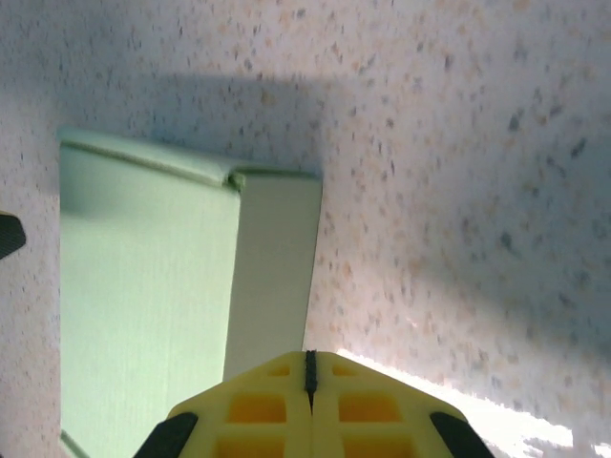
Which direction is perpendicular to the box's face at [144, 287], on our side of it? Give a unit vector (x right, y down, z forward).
(-0.55, 0.10, -0.83)

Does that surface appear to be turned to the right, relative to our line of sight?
no

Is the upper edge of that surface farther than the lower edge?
no

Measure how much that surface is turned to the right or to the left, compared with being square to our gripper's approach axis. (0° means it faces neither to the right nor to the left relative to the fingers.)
34 degrees left

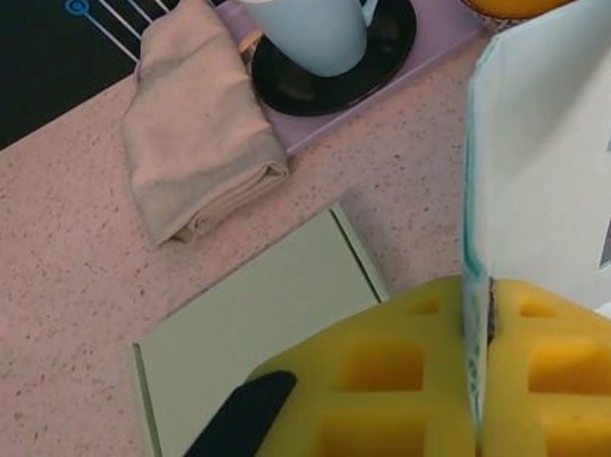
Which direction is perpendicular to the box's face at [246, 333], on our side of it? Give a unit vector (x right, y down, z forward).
(-0.47, -0.40, -0.79)

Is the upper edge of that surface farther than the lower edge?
yes

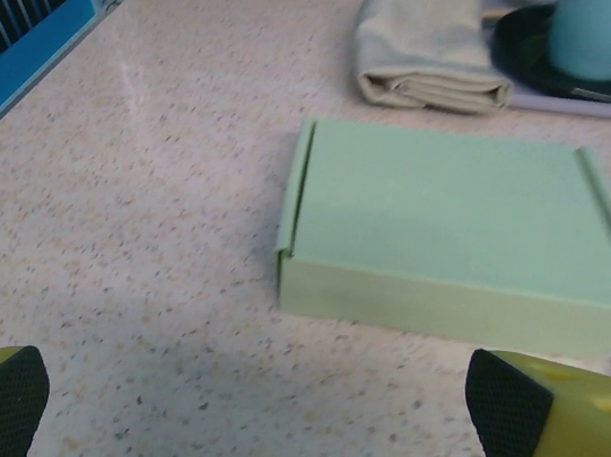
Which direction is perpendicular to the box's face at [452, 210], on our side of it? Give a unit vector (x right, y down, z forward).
(0.07, -0.63, -0.77)

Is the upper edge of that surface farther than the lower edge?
yes

